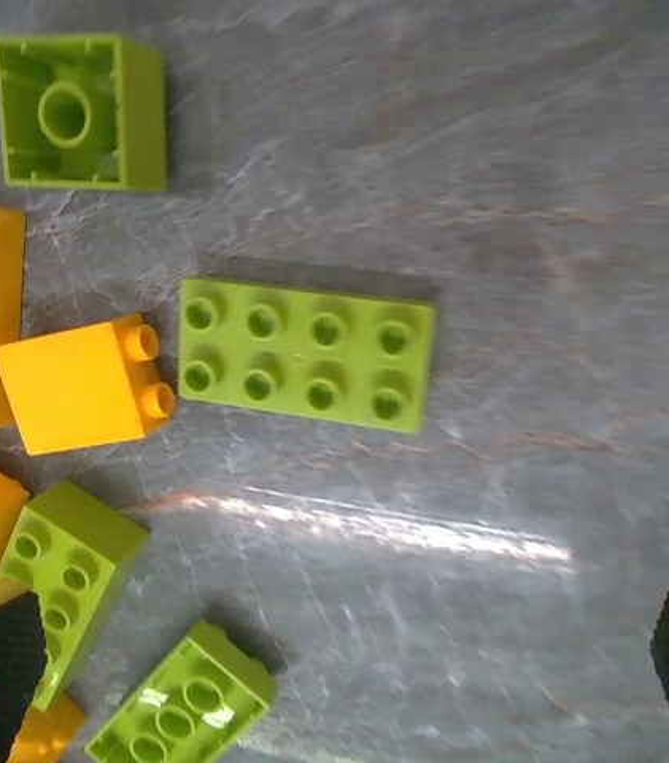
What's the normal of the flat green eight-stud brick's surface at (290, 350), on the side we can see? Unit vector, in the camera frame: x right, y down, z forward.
x=-0.23, y=0.17, z=-0.96
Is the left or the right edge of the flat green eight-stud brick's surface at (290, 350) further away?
Left.
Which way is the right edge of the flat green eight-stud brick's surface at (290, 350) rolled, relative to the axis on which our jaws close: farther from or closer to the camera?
Closer.
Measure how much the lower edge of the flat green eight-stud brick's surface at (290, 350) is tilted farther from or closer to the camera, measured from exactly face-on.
Farther by 7°.
